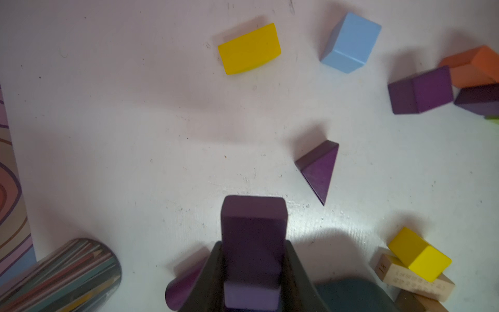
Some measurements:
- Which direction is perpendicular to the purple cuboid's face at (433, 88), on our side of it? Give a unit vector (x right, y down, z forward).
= [-0.05, 0.20, -0.98]
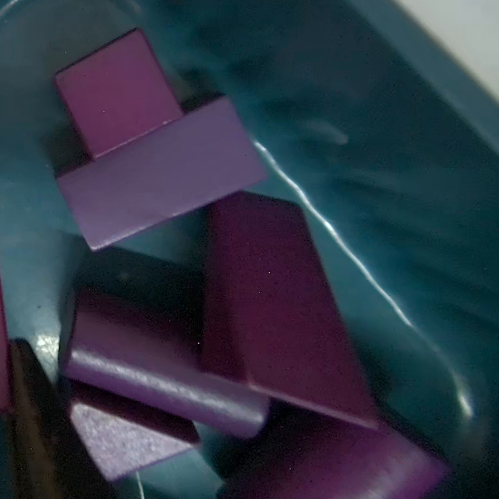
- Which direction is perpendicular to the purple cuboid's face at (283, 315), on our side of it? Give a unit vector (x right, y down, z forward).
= [0.43, -0.46, -0.78]
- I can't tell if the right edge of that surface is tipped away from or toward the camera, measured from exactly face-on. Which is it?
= Away from the camera
